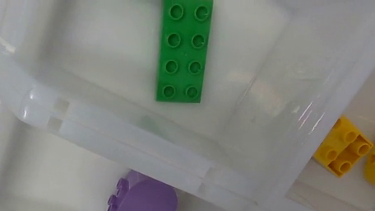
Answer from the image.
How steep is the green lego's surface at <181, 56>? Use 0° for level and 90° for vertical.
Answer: 3 degrees
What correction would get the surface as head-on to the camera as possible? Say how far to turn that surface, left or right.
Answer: turn it 8 degrees left
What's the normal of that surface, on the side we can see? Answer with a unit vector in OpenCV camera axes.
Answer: [0.15, 0.16, -0.98]
